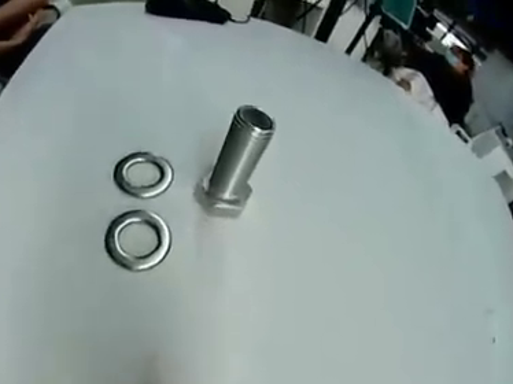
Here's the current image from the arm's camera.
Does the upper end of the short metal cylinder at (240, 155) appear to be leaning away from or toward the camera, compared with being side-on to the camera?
toward the camera
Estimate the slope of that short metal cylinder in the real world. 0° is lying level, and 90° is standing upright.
88°
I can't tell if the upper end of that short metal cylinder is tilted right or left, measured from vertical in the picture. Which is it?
right
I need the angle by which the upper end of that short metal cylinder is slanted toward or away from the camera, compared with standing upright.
2° away from the camera
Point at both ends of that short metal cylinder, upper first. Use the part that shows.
(258, 108) and (220, 202)
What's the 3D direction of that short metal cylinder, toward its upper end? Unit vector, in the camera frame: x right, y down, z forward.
x=0.36, y=-0.60, z=-0.72
